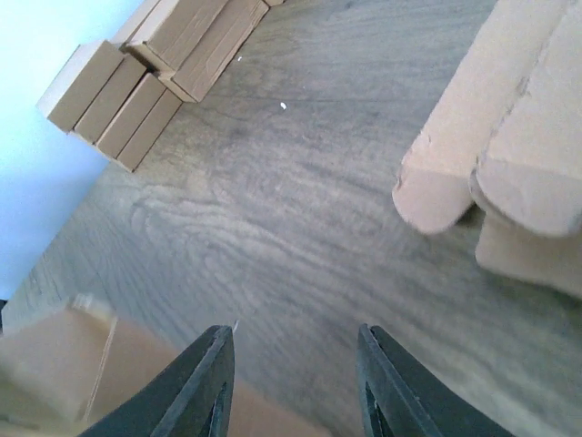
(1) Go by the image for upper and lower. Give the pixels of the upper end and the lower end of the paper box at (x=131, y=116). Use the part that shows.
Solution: (x=157, y=79) and (x=104, y=154)
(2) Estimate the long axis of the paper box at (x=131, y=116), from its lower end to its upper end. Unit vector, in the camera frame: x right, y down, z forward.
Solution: (0.53, -0.84, 0.10)
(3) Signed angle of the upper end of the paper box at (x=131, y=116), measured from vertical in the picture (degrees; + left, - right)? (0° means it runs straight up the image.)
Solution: -35
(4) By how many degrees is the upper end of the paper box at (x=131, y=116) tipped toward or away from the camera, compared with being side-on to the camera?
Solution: 5 degrees away
